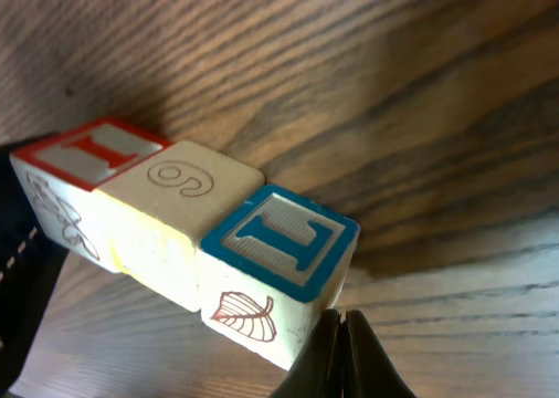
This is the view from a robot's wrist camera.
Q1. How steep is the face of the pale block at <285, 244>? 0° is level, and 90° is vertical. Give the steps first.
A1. Normal (right, down, forward): (0.07, -0.72, -0.69)
Up: (-0.52, 0.51, -0.68)
Result: 86°

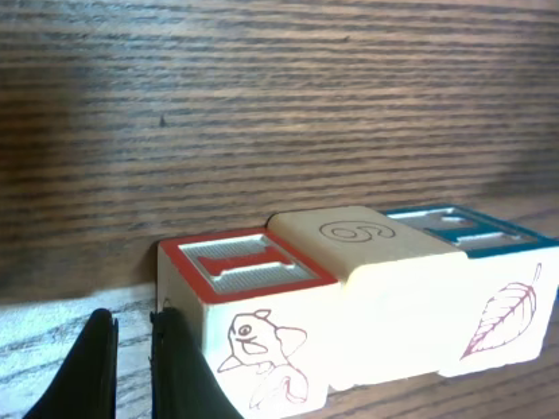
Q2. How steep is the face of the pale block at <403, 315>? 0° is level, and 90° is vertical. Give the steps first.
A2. Normal (right, down, forward): (0.51, 0.30, -0.81)
Up: (0.52, 0.32, -0.79)
Result: 2°

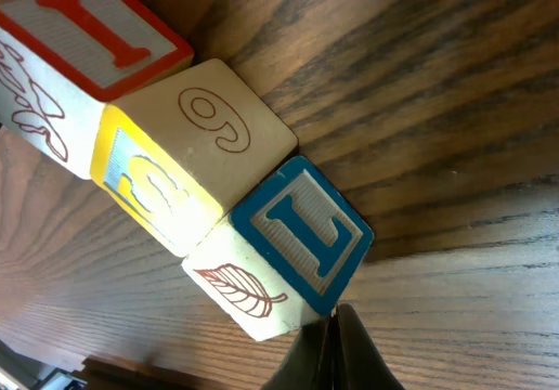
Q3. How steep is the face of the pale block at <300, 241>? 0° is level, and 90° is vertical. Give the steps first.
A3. Normal (right, down, forward): (0.46, -0.33, -0.82)
Up: (-0.51, 0.55, -0.66)
Result: 82°

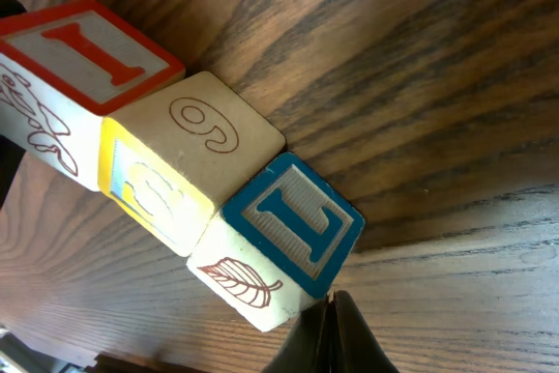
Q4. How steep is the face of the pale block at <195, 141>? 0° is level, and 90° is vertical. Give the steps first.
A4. Normal (right, down, forward): (0.40, -0.45, -0.80)
Up: (-0.50, 0.54, -0.67)
Result: 85°

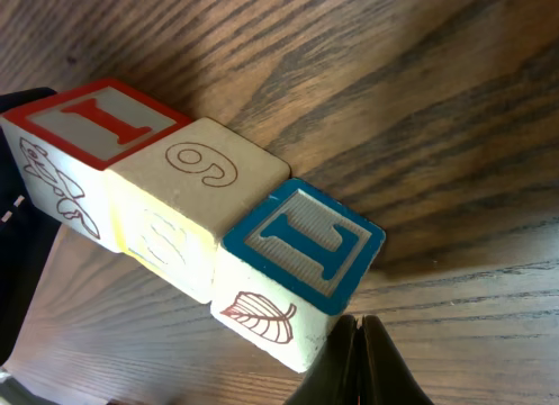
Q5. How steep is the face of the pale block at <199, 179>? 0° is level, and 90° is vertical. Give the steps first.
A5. Normal (right, down, forward): (0.14, -0.64, -0.76)
Up: (-0.55, 0.53, -0.65)
Result: 86°

